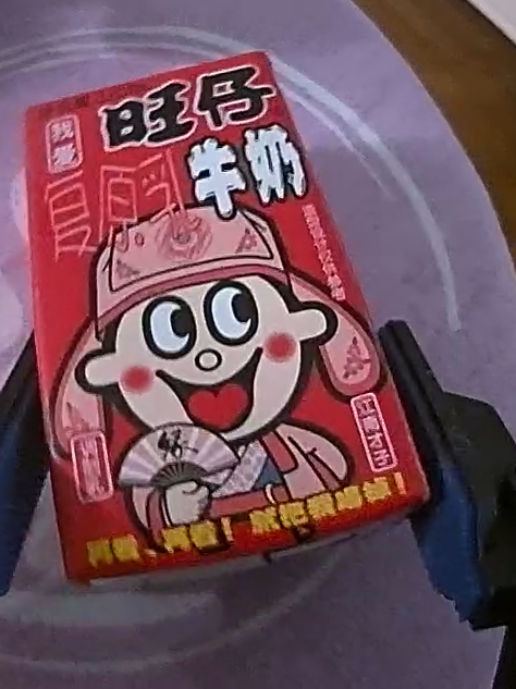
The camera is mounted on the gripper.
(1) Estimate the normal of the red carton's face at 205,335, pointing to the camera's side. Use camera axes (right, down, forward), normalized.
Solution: (-0.04, -0.40, -0.92)
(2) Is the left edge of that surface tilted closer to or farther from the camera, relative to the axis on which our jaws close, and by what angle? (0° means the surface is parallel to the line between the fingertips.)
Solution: 6° farther from the camera
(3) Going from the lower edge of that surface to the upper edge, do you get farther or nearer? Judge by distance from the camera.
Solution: farther
